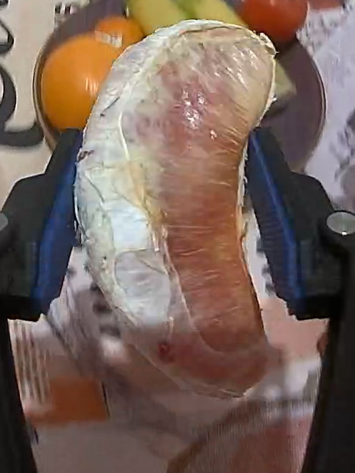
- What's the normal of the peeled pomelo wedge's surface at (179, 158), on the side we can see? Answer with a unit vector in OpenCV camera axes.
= (0.35, -0.08, -0.93)
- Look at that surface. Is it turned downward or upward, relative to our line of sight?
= upward
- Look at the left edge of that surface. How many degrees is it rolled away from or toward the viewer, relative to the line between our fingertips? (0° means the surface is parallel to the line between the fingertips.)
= toward the viewer by 19 deg
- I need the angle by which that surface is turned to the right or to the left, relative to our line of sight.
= to the right by 22 deg
